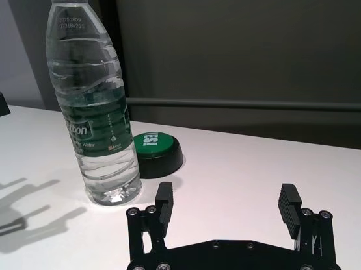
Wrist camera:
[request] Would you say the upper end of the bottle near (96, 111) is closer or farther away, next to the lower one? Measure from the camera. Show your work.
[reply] Ends: upper (68, 0); lower (119, 203)
Axis, lower to upper (right, down, forward): [-0.08, -0.91, -0.40]
Result: Closer
